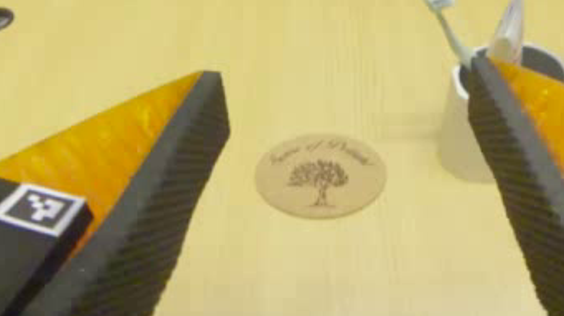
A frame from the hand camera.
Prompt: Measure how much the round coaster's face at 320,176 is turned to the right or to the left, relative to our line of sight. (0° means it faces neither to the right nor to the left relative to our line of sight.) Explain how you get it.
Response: Normal (right, down, forward): (-0.12, -0.53, -0.84)
Result: 5 deg to the left

